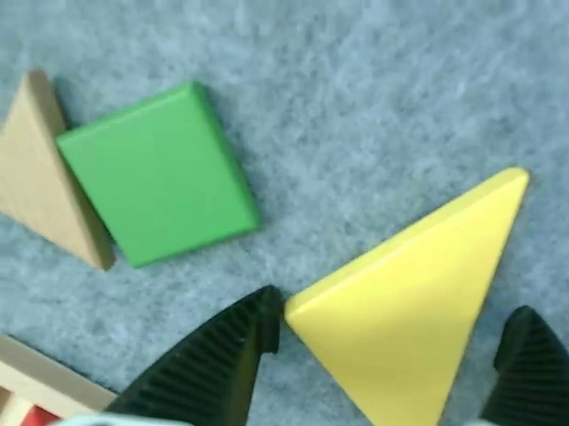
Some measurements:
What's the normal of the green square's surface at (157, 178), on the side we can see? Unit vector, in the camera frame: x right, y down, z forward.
(-0.09, 0.36, -0.93)
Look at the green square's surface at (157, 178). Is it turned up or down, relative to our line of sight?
Down.
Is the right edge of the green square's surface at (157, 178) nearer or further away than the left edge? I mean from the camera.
Nearer.
